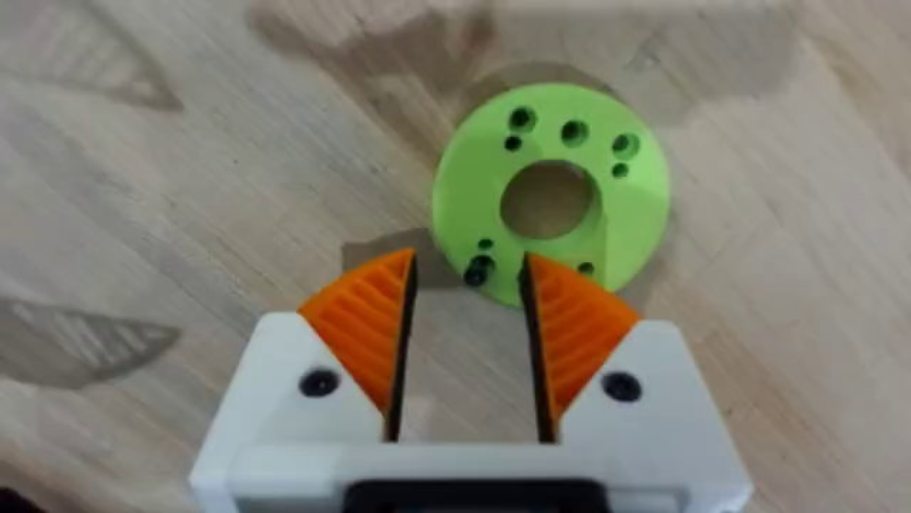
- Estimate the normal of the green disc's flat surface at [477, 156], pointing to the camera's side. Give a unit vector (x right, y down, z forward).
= (0.05, 0.37, -0.93)
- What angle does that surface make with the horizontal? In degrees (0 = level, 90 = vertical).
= 2 degrees
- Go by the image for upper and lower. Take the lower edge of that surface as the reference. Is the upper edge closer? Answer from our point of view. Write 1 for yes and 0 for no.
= 1
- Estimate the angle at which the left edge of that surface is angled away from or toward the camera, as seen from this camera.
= toward the camera by 5 degrees
